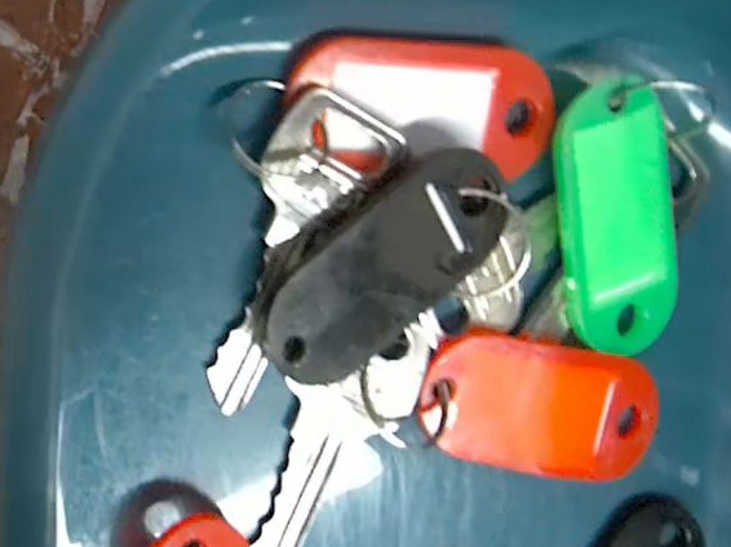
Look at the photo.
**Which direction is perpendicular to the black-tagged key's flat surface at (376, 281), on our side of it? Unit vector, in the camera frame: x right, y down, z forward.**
x=0.50, y=0.21, z=-0.84

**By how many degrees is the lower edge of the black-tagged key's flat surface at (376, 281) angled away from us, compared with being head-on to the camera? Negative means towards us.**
14

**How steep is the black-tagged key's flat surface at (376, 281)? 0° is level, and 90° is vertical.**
2°

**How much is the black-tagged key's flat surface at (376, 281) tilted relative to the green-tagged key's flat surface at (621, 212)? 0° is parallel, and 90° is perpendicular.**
2°

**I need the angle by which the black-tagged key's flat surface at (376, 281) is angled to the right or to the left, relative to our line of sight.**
31° right

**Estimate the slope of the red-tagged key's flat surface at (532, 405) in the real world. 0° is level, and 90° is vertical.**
4°

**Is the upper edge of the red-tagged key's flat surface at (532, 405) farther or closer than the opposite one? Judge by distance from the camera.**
Closer

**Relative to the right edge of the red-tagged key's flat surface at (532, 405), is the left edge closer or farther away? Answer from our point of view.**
Closer

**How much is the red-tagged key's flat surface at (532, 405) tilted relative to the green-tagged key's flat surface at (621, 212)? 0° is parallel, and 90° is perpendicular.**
1°

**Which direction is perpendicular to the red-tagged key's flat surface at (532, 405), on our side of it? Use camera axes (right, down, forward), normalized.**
x=0.46, y=0.20, z=-0.87

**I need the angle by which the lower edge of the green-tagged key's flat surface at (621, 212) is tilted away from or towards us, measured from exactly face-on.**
10° away

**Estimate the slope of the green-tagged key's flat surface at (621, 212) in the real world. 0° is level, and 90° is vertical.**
3°

